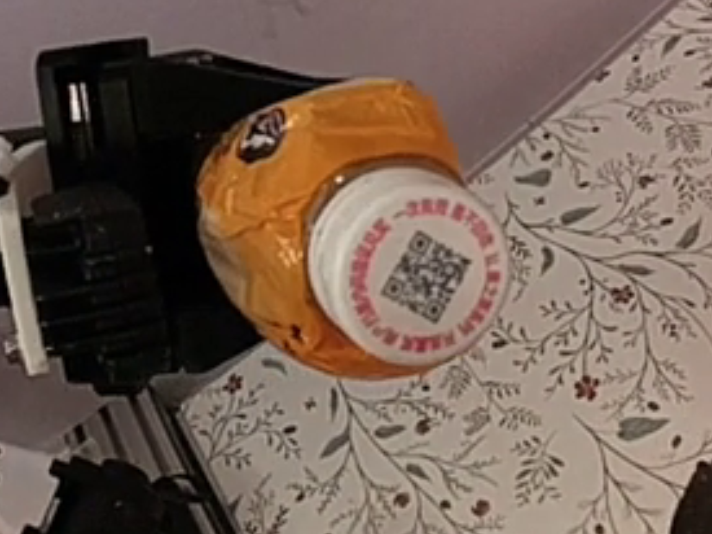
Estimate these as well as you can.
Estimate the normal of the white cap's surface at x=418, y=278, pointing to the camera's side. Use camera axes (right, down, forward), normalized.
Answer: x=0.16, y=0.19, z=-0.97
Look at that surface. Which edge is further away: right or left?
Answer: Right.
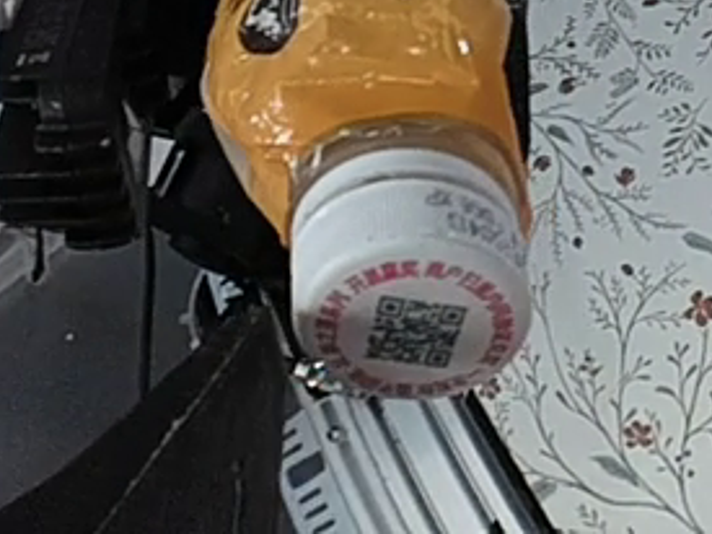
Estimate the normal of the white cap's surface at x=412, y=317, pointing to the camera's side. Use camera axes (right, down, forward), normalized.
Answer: x=-0.05, y=0.69, z=-0.72
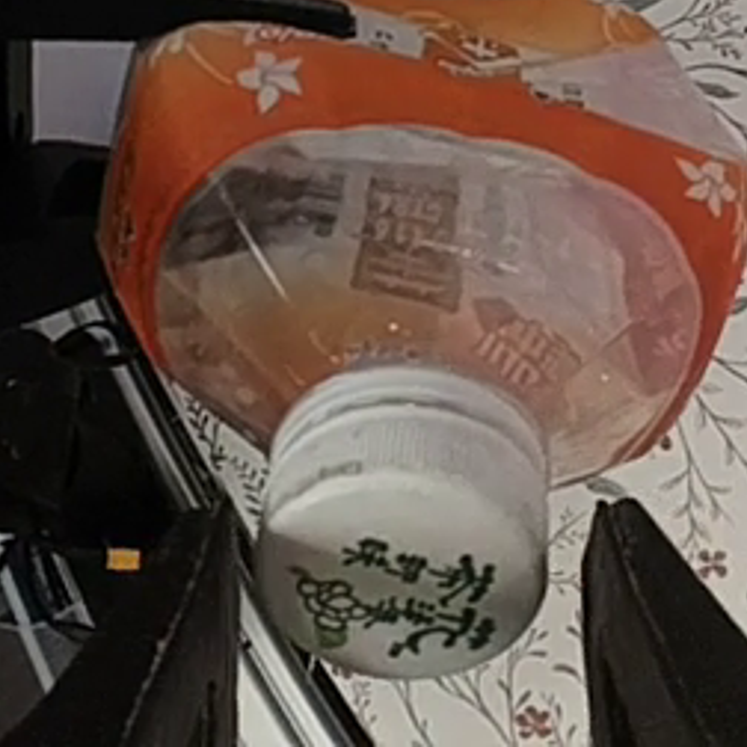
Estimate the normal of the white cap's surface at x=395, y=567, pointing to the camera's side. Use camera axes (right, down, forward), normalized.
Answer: x=-0.10, y=0.47, z=-0.88
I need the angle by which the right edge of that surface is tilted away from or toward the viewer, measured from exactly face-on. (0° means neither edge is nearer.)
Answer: Toward by 6°.
